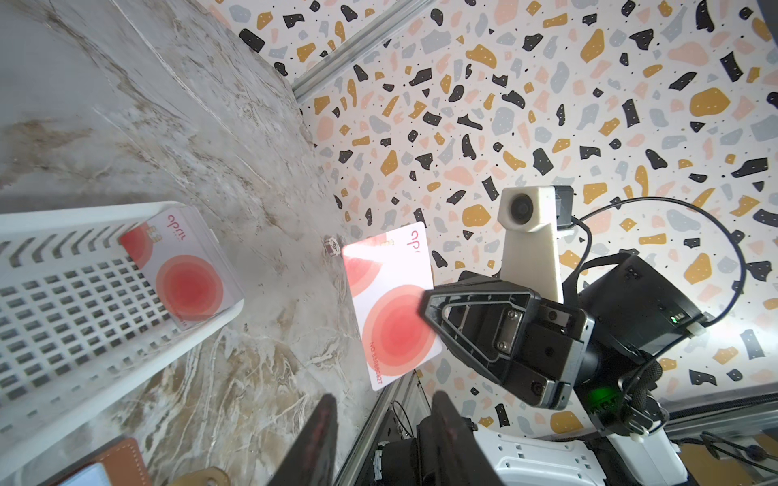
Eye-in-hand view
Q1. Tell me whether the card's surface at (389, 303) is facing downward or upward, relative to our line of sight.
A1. Downward.

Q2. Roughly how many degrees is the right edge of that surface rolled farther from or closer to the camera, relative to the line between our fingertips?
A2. Farther from the camera by 26 degrees.

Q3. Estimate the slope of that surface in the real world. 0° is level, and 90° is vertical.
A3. 53 degrees.

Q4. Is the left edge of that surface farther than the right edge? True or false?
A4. False.

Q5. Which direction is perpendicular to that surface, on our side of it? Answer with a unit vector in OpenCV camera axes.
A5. (0.47, 0.08, -0.88)

